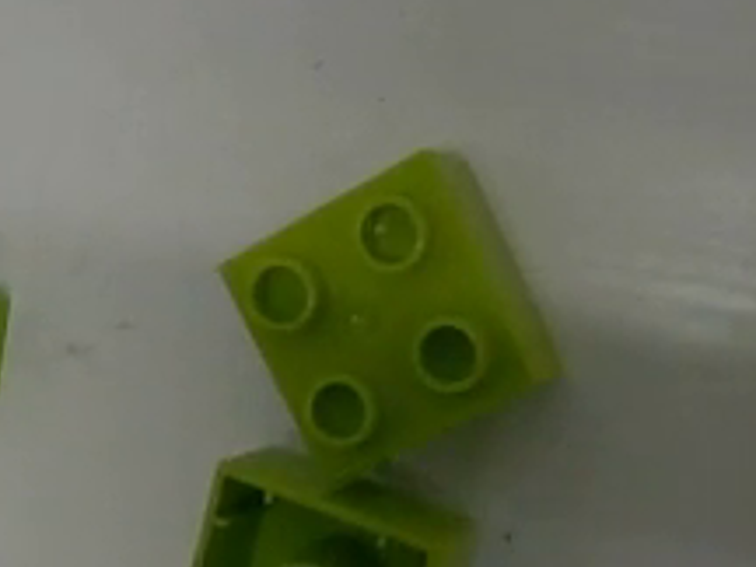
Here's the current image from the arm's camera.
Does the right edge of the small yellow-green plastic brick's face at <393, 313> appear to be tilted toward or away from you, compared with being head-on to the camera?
Toward.
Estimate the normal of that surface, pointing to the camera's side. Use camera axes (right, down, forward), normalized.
[-0.30, 0.00, -0.95]
